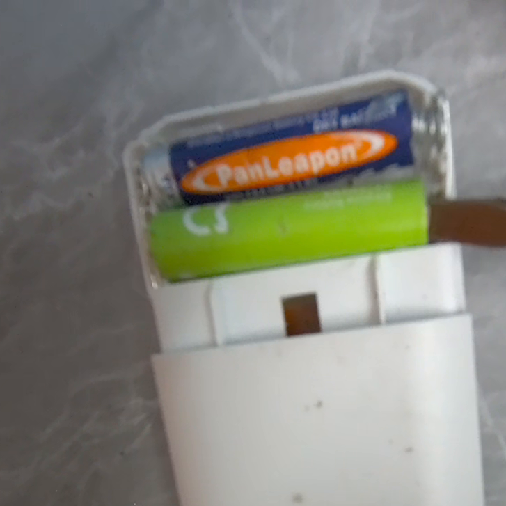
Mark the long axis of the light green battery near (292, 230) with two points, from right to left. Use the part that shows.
(427, 209) and (151, 252)
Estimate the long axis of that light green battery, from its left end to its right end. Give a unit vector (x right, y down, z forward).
(0.95, -0.16, -0.26)
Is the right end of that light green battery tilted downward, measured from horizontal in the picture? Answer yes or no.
No.
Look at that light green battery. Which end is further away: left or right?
Left.
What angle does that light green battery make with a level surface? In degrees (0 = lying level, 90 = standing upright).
3°.
